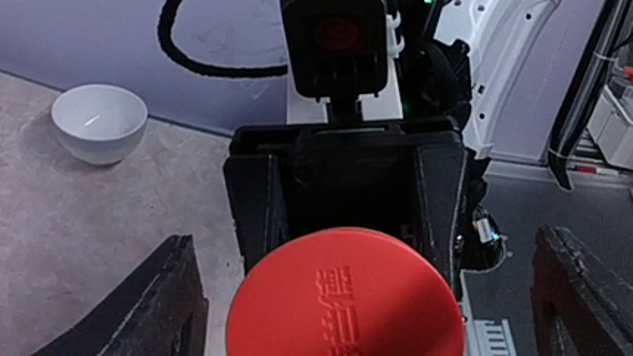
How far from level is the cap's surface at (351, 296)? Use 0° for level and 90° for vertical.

41°

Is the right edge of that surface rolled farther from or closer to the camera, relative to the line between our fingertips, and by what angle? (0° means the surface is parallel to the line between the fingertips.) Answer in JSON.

{"direction": "farther", "degrees": 3}

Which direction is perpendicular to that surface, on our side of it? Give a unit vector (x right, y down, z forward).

[-0.04, -0.20, -0.98]

